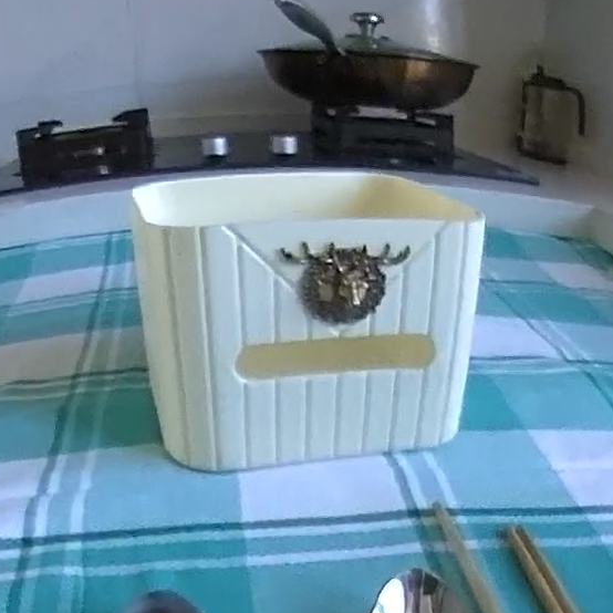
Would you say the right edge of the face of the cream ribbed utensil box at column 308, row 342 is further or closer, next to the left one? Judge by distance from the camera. Further.
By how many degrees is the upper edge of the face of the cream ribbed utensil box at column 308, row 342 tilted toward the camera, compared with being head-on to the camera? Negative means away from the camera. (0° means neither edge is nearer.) 24
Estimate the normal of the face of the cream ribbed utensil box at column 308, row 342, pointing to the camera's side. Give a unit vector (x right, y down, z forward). x=0.28, y=0.35, z=-0.90
